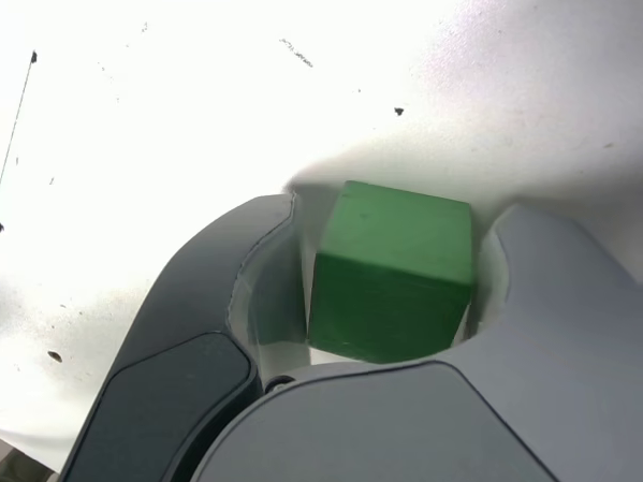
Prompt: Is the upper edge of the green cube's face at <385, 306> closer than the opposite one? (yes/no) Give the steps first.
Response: Normal (right, down, forward): x=-0.25, y=0.51, z=-0.82
Result: Yes

